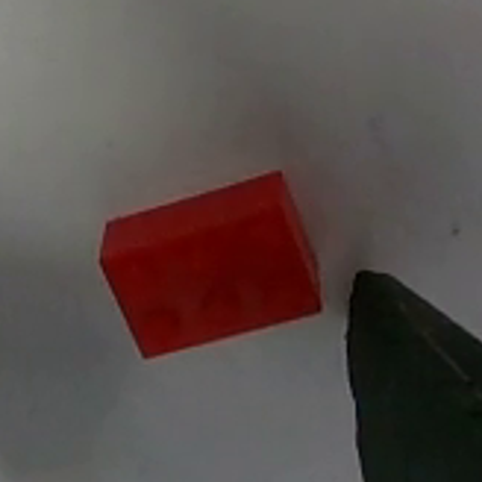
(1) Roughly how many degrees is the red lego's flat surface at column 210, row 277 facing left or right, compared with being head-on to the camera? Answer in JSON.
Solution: {"direction": "left", "degrees": 1}
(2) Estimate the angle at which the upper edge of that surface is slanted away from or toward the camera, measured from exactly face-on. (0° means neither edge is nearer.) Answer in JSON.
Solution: {"direction": "toward", "degrees": 26}
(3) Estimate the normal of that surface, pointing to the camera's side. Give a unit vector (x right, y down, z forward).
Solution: (0.01, 0.41, -0.91)
